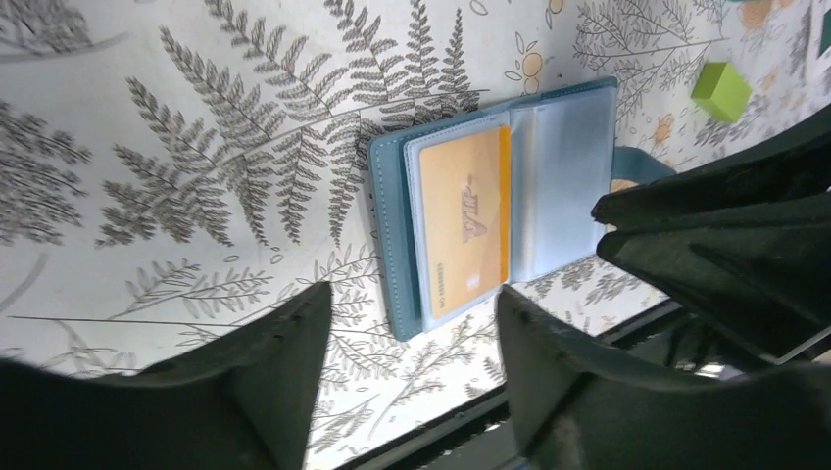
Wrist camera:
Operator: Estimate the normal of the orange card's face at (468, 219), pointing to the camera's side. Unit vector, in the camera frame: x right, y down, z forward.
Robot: (0.58, 0.31, -0.75)
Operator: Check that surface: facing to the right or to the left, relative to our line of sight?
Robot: To the right.
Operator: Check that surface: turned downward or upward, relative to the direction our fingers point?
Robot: Upward.
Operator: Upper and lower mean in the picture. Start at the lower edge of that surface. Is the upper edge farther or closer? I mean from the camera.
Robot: Closer.
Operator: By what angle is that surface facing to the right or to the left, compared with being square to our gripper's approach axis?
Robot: To the right by 39°.
